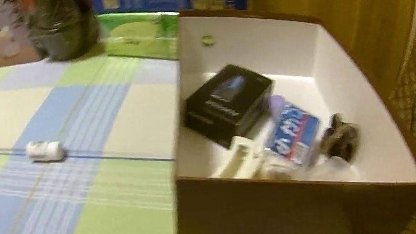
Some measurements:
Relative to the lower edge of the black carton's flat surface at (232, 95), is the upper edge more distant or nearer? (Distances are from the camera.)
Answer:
More distant.
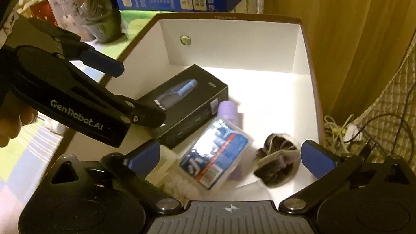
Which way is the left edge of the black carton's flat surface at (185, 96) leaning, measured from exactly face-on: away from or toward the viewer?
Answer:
Away.
